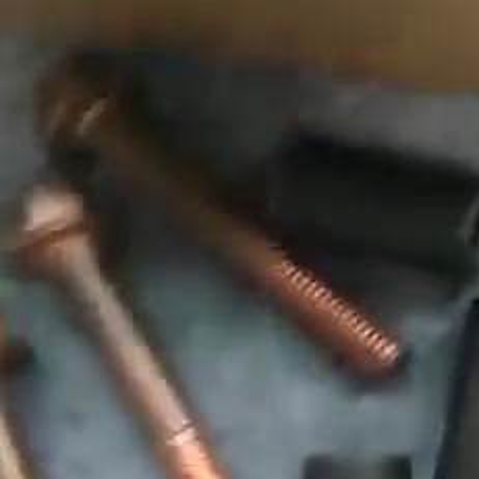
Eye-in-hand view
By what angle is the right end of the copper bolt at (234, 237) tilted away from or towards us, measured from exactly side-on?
towards us by 23°
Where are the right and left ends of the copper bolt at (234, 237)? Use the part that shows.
(392, 373) and (49, 75)
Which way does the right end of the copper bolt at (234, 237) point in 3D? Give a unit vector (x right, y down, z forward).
(0.68, 0.63, -0.37)
